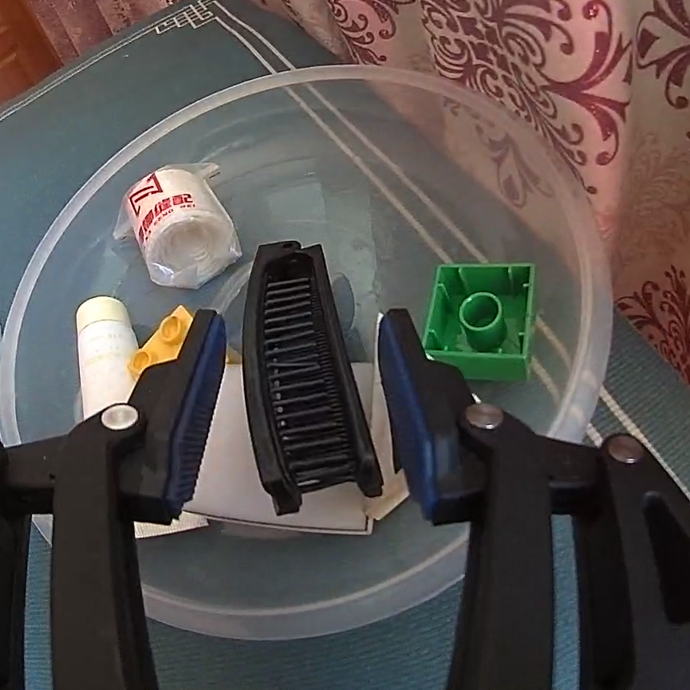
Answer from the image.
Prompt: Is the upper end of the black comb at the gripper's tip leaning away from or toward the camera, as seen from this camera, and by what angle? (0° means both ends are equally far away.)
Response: 47° away from the camera

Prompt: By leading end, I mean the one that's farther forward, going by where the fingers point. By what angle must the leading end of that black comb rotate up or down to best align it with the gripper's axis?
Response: Turn it 11° down

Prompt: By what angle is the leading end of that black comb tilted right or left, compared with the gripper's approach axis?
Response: 5° left

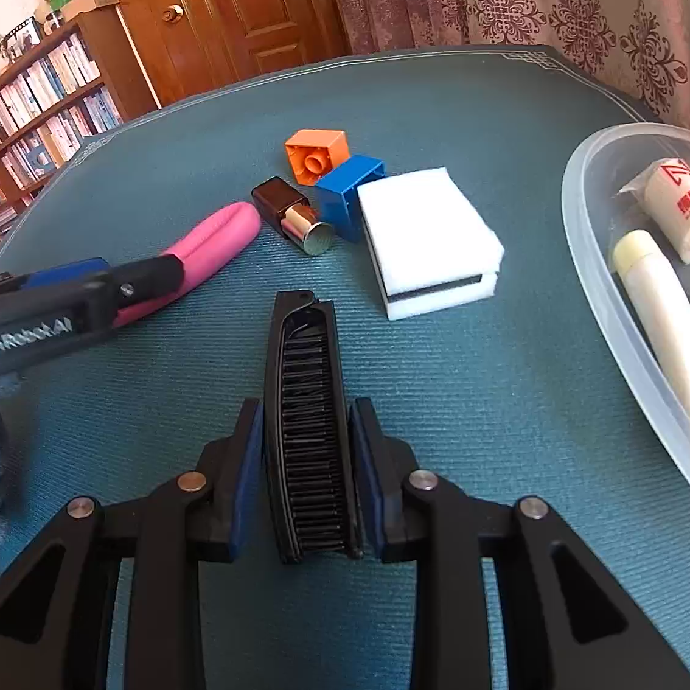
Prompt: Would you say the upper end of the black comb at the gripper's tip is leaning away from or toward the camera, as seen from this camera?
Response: Away from the camera

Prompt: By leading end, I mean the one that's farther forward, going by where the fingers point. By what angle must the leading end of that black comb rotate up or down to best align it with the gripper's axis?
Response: Turn it 35° down

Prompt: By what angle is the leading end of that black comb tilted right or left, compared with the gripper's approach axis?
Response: 5° left

